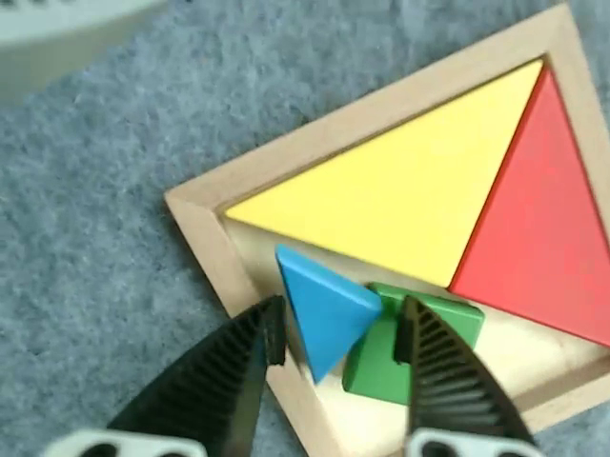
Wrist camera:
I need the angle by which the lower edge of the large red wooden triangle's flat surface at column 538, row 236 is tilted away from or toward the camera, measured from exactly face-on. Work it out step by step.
Normal (right, down, forward): x=0.04, y=0.18, z=-0.98
Result: 13 degrees away
